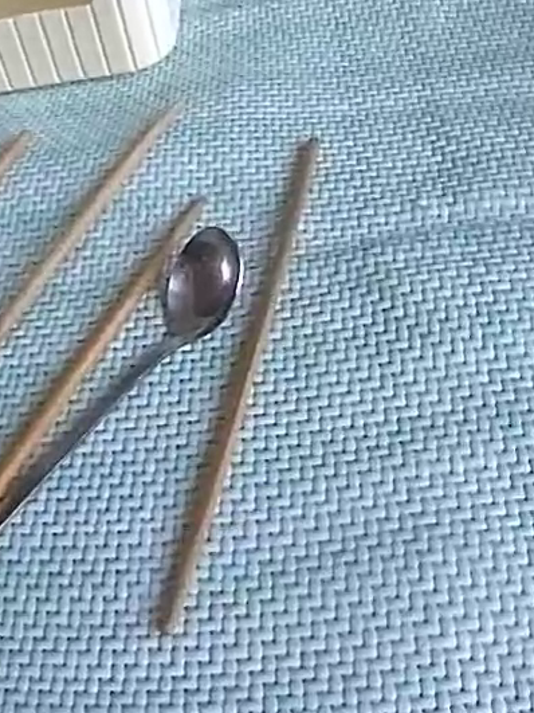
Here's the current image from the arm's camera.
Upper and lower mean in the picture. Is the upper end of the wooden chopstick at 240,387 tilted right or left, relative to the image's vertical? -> right
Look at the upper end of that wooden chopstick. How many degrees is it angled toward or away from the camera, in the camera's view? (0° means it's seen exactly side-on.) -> 34 deg away
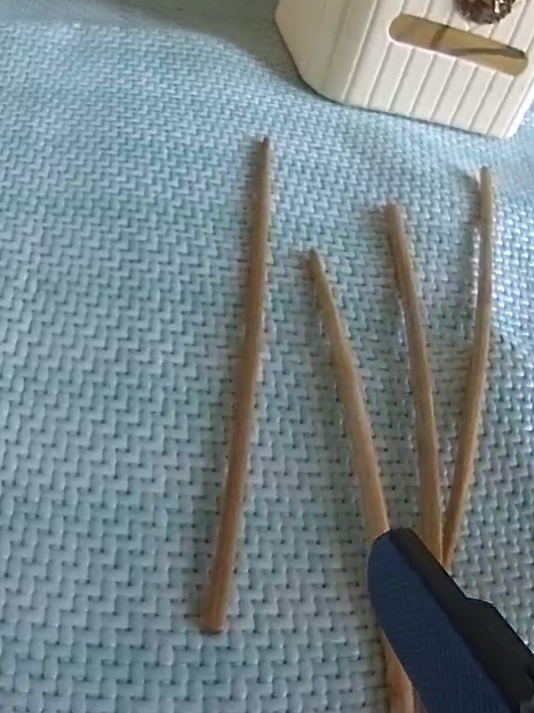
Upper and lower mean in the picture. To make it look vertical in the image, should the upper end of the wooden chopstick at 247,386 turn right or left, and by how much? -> turn it 6 deg left
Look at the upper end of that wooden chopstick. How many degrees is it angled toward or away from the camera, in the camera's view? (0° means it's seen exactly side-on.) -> 40 deg away
